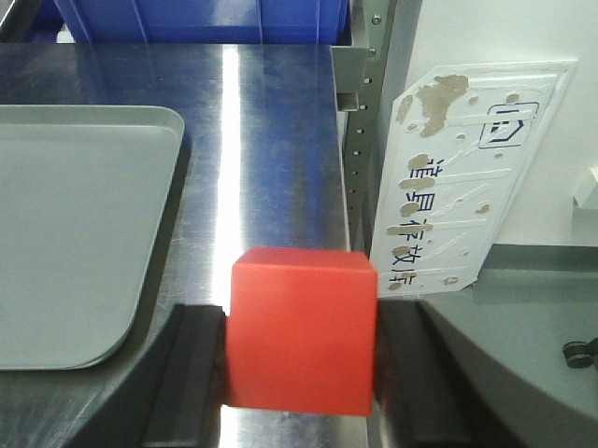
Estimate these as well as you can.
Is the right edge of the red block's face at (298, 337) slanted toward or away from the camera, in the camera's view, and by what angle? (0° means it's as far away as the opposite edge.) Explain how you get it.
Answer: Normal (right, down, forward): x=-0.05, y=0.08, z=-0.99
Result: 3 degrees toward
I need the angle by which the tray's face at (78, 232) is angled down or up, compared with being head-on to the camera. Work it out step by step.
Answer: Normal (right, down, forward): x=0.01, y=-0.61, z=-0.79
Result: 40 degrees up
